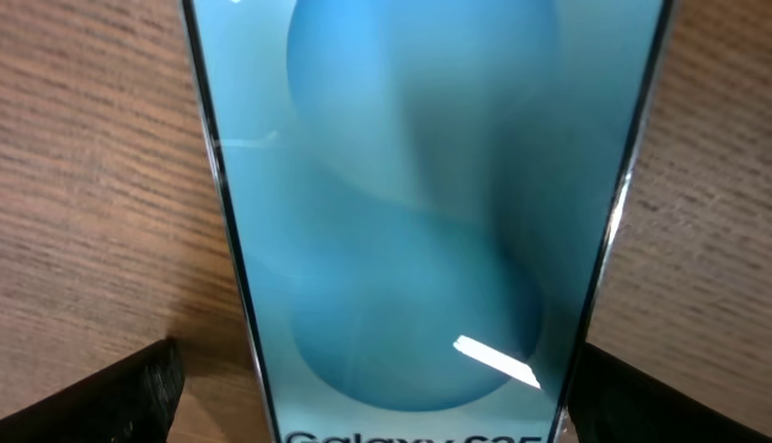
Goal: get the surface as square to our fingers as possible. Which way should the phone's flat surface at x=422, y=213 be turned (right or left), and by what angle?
0 deg

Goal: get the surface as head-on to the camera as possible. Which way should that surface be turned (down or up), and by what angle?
turn it 23 deg up

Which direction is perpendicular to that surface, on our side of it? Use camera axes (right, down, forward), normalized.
x=0.01, y=0.41, z=-0.91

